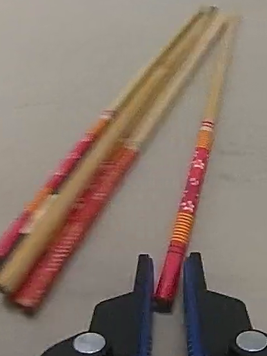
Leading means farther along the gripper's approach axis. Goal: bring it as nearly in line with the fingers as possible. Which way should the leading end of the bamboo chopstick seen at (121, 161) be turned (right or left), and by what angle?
Turn it 24 degrees left.
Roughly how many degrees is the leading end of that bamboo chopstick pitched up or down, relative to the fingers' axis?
29 degrees up.
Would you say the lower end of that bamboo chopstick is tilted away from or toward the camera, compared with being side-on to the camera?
Toward.
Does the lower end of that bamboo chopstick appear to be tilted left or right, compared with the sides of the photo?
Left.
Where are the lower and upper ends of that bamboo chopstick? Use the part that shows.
(21, 308) and (225, 18)
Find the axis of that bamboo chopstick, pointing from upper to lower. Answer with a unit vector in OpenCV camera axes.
x=-0.43, y=0.66, z=-0.62
